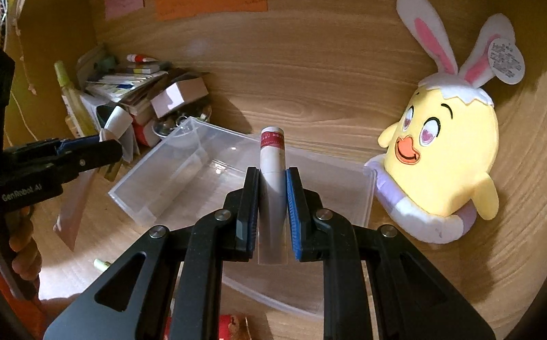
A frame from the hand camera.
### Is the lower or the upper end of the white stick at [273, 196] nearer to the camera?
The lower end.

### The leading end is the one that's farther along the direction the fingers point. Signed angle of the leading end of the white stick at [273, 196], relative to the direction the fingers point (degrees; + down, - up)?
-39

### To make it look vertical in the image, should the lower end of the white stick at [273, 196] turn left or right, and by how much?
Turn it 1 deg left.

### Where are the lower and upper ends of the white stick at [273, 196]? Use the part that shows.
[273, 264] and [272, 127]

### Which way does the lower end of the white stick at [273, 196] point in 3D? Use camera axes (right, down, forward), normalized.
[0.01, 0.92, -0.39]

